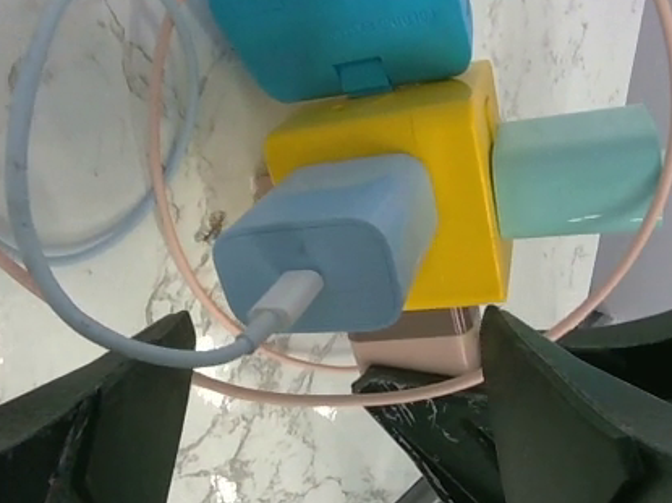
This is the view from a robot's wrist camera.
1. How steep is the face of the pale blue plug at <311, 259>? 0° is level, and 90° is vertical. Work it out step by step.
Normal (right, down, forward): x=-0.27, y=0.38, z=-0.88
Up: x=0.72, y=0.32, z=-0.61
Result: 62°
